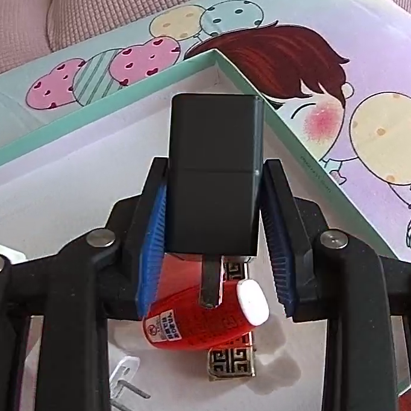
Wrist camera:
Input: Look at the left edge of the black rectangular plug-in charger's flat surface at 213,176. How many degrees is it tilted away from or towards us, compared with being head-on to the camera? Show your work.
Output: Normal (right, down, forward): (-0.08, -0.06, -1.00)
Result: 3° away from us
